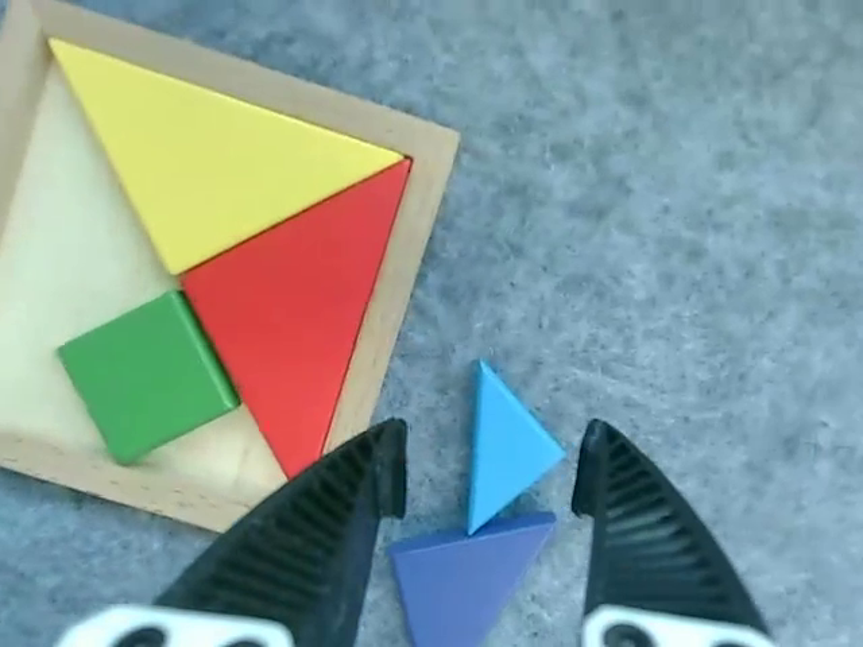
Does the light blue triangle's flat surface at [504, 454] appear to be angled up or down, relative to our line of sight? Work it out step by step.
Normal (right, down, forward): [-0.02, 0.08, -1.00]
Result: down
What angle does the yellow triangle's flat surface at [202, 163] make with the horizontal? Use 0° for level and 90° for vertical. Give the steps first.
Normal (right, down, forward): [-0.01, 0.03, -1.00]
Up: [-0.02, 0.04, -1.00]
Result: 1 degree
